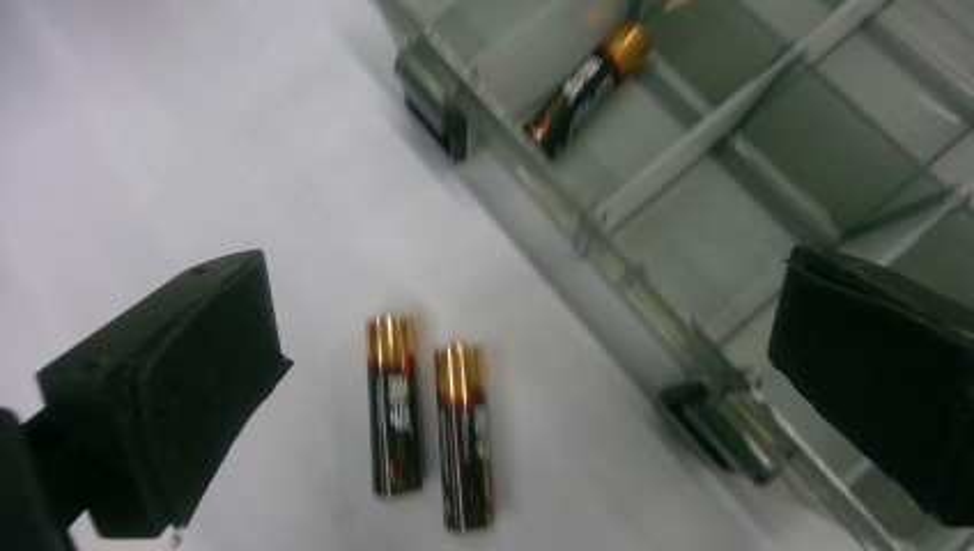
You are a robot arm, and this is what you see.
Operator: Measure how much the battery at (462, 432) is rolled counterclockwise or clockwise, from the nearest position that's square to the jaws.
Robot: 6° CCW
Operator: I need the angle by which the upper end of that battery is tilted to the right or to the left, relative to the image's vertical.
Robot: 4° left
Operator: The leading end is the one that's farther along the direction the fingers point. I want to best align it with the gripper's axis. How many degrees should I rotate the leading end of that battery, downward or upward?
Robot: turn it 63° down
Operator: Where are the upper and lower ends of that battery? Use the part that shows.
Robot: (455, 343) and (470, 530)
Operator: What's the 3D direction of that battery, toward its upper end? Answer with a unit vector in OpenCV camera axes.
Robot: (-0.09, -0.98, 0.16)
